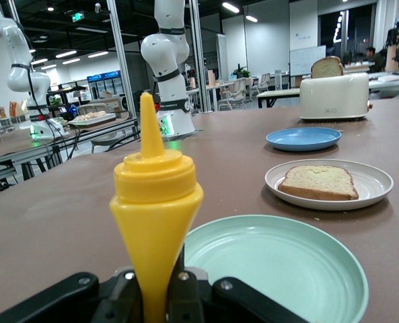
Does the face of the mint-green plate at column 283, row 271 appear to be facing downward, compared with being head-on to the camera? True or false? false
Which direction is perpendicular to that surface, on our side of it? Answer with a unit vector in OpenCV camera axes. (-0.13, -0.94, -0.32)
